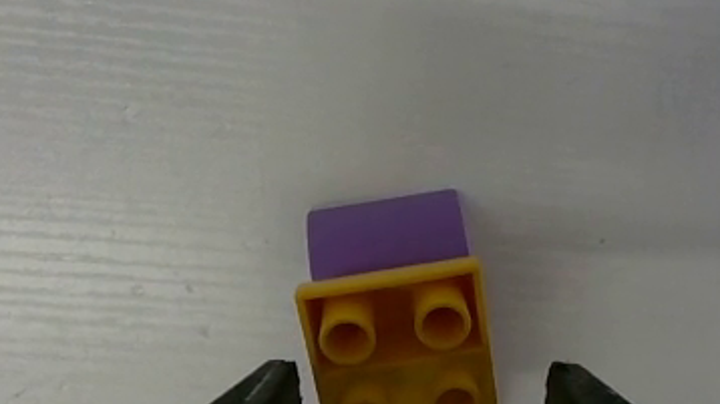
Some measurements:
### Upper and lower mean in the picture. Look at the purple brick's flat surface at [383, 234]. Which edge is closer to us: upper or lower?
the lower edge

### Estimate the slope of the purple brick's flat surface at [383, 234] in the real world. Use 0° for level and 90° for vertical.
81°

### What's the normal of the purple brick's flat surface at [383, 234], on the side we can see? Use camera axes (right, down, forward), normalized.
(-0.16, -0.86, -0.49)

